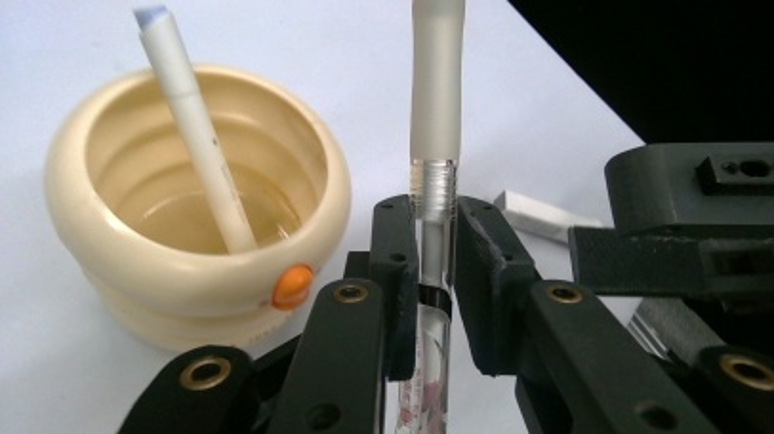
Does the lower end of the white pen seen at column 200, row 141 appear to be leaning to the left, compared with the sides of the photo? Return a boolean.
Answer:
false
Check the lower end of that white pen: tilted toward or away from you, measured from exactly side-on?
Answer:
away
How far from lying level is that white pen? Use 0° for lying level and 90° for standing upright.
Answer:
50°
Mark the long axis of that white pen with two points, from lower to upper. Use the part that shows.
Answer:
column 245, row 251 and column 147, row 8
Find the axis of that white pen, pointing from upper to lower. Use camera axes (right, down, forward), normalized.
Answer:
x=0.13, y=0.84, z=0.53
